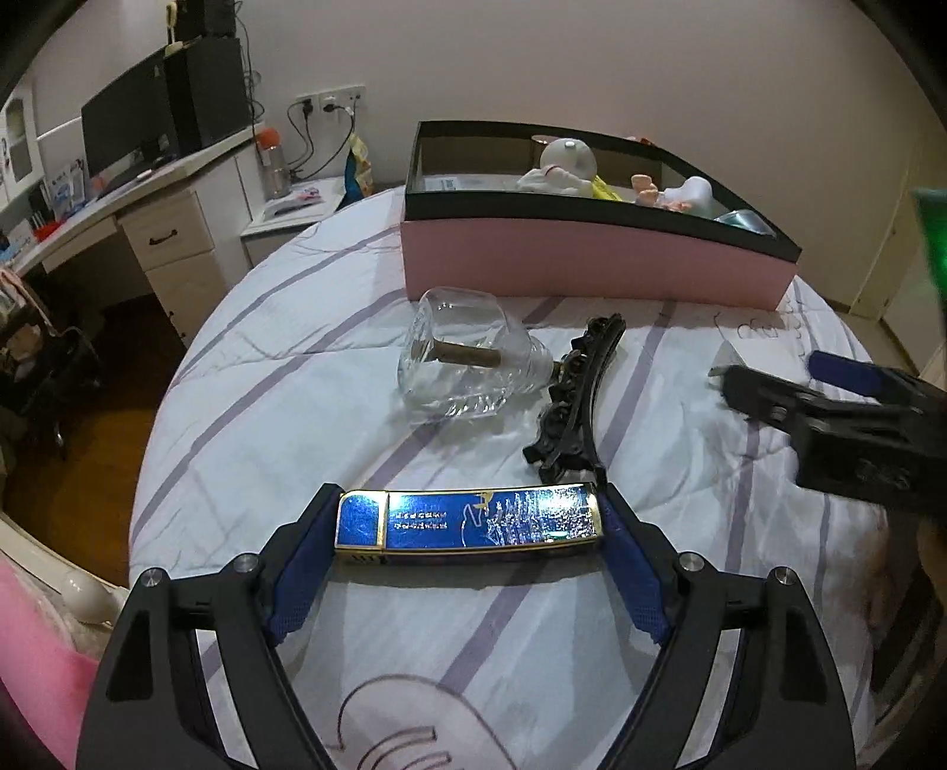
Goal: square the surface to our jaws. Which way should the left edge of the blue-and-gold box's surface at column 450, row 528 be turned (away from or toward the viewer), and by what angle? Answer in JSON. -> {"turn": "toward", "degrees": 1}
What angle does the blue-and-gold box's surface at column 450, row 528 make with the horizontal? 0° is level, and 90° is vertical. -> 2 degrees
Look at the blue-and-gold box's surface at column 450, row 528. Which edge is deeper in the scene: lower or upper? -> the upper edge
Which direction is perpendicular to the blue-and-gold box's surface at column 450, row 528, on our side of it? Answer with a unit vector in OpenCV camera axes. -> (0.01, -0.64, -0.77)
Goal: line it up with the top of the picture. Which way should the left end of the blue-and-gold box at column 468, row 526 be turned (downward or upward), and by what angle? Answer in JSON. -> {"turn": "up", "degrees": 3}
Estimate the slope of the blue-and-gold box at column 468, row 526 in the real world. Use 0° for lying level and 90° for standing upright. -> 2 degrees
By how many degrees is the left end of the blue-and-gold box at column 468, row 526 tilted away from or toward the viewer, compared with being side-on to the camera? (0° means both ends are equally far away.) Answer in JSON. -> {"direction": "toward", "degrees": 1}
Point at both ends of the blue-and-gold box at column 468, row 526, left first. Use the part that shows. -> column 335, row 526 and column 600, row 513
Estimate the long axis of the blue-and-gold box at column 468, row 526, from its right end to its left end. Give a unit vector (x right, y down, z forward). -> (-1.00, 0.04, -0.05)
